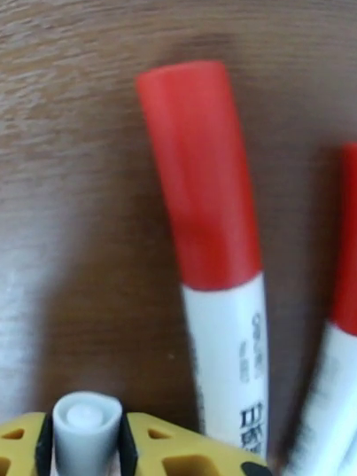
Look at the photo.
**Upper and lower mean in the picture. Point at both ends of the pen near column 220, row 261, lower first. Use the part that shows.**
column 232, row 460 and column 182, row 63

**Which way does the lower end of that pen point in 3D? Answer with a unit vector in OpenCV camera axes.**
(0.17, 0.95, 0.26)

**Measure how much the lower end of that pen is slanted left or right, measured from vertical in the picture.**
7° right

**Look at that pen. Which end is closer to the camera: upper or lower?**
upper

